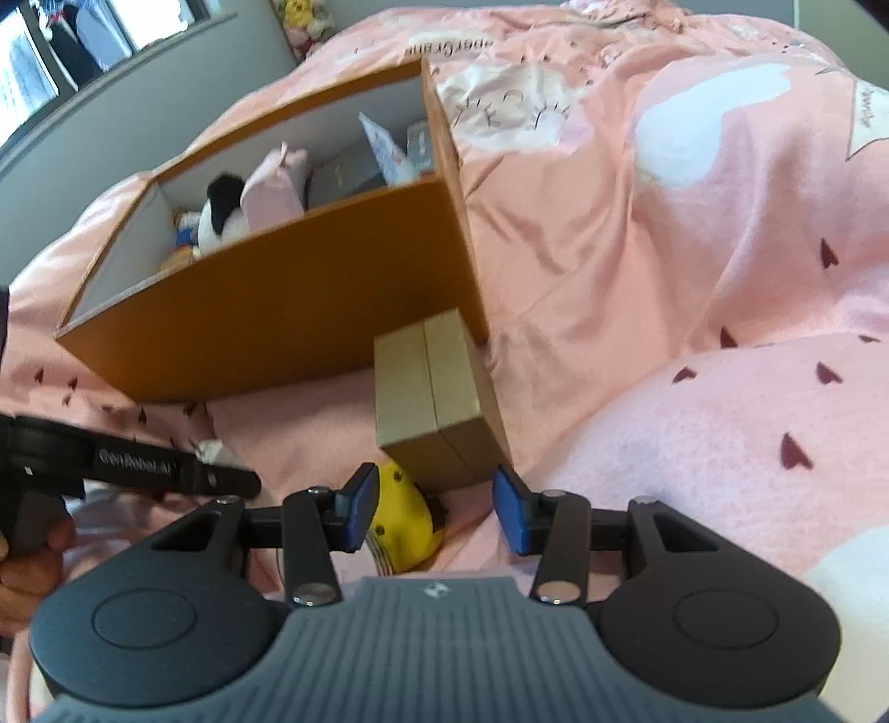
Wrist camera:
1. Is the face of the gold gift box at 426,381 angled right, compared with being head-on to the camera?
no
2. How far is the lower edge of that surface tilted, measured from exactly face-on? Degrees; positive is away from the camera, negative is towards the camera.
-36
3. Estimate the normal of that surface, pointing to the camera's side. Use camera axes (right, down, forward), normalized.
(-0.34, -0.58, -0.74)
